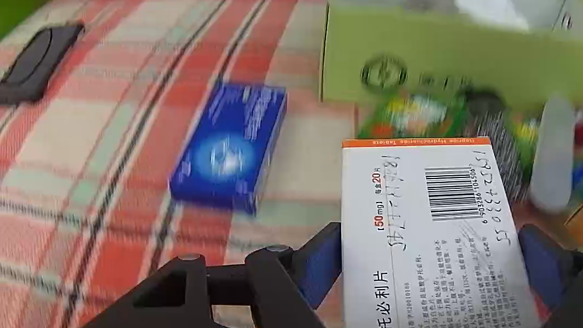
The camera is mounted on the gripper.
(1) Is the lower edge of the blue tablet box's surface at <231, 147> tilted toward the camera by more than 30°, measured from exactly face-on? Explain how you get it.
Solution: Normal (right, down, forward): (-0.01, -0.69, -0.72)
Result: Yes
